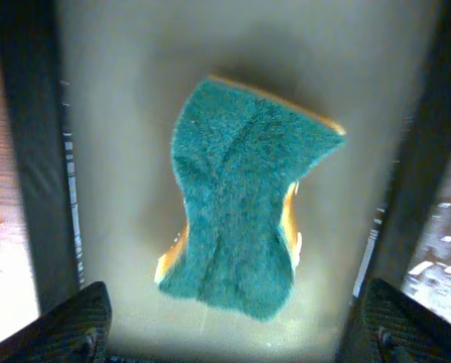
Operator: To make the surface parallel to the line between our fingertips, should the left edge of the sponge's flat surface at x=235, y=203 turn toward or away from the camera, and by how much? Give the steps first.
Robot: Normal (right, down, forward): (-0.08, 0.37, -0.93)
Line between the fingertips: (1.00, 0.01, -0.04)
Result: turn it 2 degrees toward the camera
